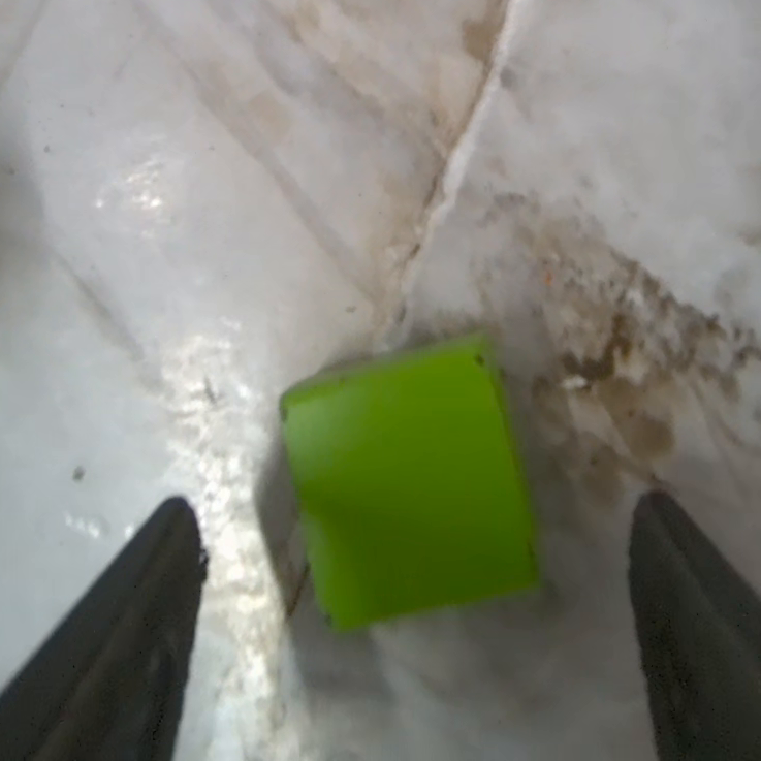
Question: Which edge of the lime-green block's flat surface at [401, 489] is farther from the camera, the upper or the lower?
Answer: lower

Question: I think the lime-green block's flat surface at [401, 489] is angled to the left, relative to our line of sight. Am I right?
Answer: yes

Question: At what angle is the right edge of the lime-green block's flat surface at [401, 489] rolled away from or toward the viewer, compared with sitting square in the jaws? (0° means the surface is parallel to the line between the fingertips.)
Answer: toward by 9°

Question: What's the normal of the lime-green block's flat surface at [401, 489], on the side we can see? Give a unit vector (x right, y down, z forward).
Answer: [-0.20, 0.17, -0.96]

